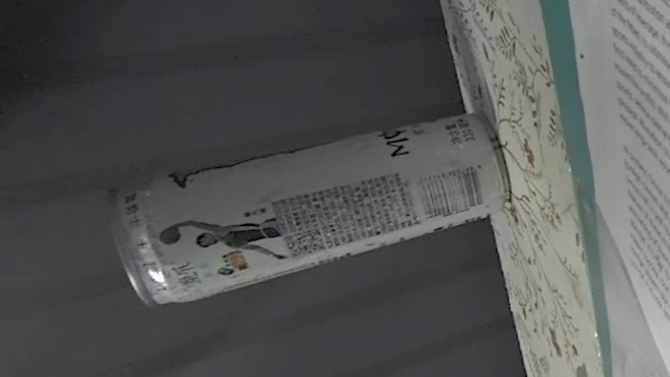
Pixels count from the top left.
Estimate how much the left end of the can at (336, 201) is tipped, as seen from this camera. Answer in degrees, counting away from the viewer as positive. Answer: 1
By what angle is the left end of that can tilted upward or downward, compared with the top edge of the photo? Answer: downward by 15°
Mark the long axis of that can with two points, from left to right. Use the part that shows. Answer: (121, 260) and (500, 156)
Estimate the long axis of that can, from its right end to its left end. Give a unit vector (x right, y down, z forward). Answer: (-0.96, 0.29, 0.01)
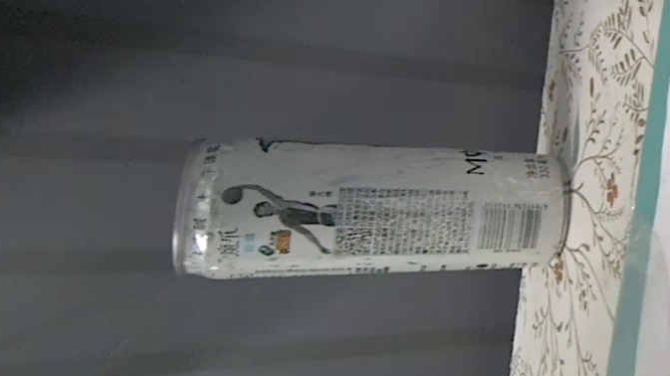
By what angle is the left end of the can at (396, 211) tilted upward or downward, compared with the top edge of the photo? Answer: upward by 1°
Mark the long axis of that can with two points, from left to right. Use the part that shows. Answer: (176, 207) and (567, 214)
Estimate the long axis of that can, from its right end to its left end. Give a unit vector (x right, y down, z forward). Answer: (-1.00, -0.07, 0.01)
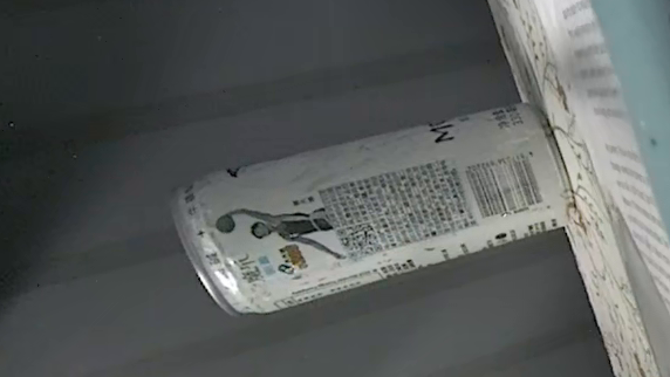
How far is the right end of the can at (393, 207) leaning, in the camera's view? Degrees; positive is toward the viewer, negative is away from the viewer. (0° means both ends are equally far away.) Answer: 3
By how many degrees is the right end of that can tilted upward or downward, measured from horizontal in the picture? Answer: upward by 17°
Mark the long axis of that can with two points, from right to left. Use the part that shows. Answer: (559, 158) and (194, 267)
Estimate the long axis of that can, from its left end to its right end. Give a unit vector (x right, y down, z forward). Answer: (0.93, -0.35, -0.09)
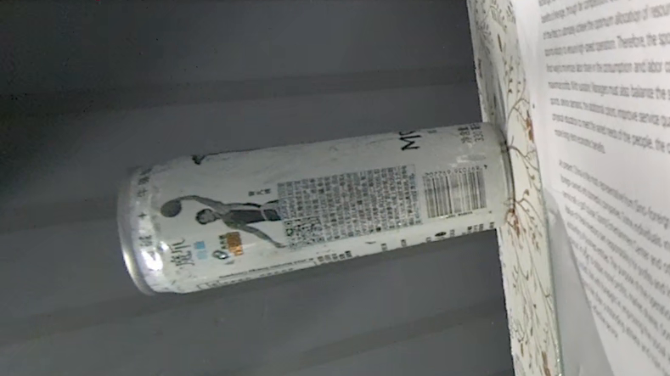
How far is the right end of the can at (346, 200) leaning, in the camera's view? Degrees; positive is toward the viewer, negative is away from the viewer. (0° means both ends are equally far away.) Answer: 3
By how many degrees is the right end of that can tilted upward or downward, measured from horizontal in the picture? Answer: upward by 10°
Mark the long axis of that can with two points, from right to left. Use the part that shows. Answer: (509, 170) and (121, 242)
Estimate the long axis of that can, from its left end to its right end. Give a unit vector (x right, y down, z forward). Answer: (0.98, -0.17, -0.06)
